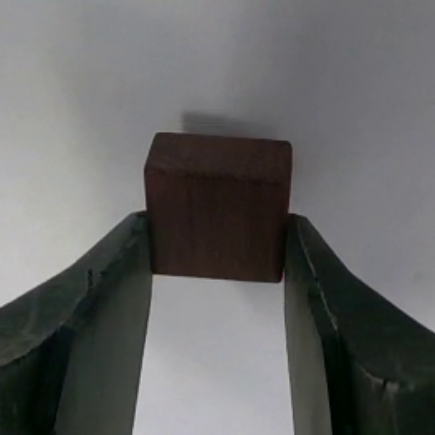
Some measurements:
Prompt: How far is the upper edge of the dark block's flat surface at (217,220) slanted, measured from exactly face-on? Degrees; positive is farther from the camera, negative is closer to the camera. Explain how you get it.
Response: Normal (right, down, forward): (-0.15, 0.64, -0.75)
Result: -41

